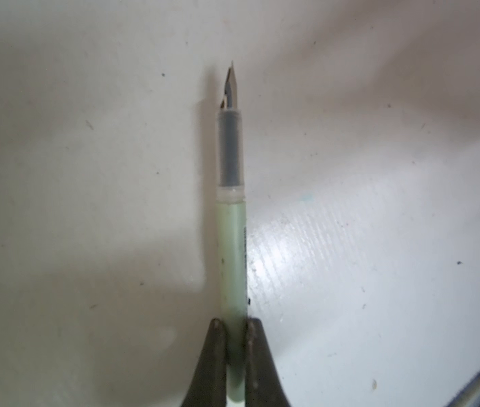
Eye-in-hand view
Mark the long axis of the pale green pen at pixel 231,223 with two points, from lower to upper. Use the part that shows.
237,401 and 226,63
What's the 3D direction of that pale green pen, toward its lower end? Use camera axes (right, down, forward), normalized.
x=0.03, y=1.00, z=0.00
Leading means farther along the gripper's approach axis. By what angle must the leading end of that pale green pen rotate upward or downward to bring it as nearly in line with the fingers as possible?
turn it 63° down
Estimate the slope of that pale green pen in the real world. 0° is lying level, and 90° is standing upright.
4°
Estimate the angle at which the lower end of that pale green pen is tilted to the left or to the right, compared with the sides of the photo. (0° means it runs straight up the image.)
2° right
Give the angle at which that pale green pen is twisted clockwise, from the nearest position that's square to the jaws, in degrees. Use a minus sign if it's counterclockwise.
-2
